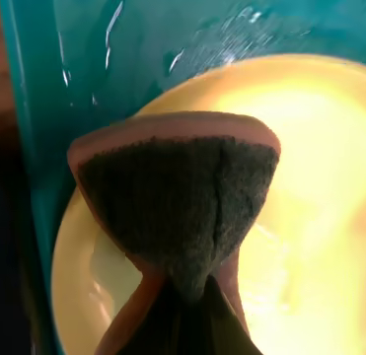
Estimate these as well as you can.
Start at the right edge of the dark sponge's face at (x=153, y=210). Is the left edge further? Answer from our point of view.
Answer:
yes
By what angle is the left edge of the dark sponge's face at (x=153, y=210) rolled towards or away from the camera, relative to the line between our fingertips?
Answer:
away by 8°
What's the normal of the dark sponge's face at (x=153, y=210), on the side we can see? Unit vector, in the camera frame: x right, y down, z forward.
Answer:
(-0.16, 0.04, -0.99)
